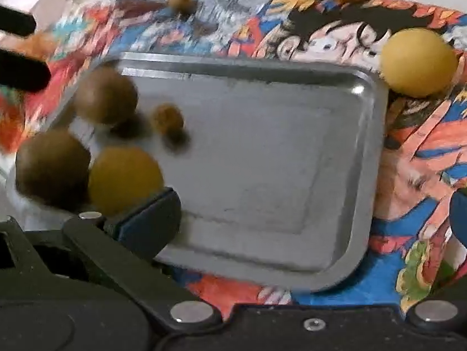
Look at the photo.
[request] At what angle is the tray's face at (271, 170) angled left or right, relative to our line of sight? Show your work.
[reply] Normal (right, down, forward): [-0.21, -0.59, -0.78]
Result: Left by 10 deg.
